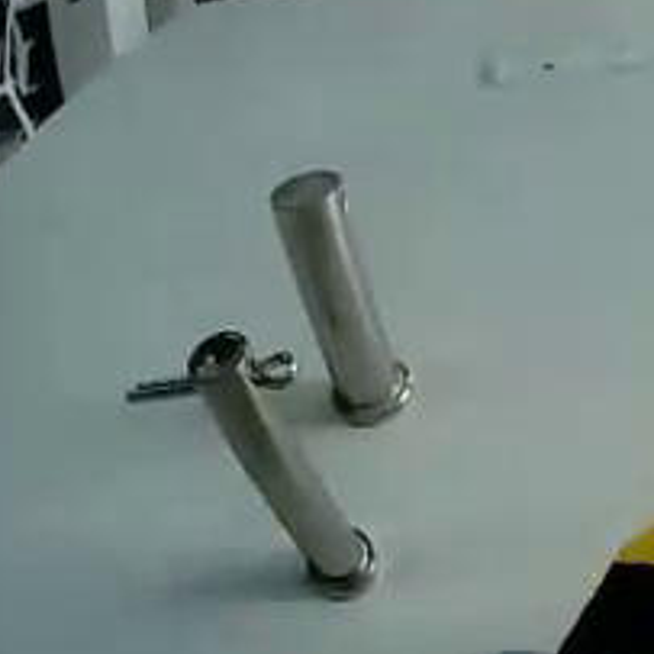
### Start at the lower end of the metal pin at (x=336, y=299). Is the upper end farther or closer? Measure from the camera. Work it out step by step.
Ends: upper (x=298, y=175); lower (x=384, y=419)
Axis, lower to upper (right, down, forward): [-0.32, -0.79, -0.53]
Result: Closer.

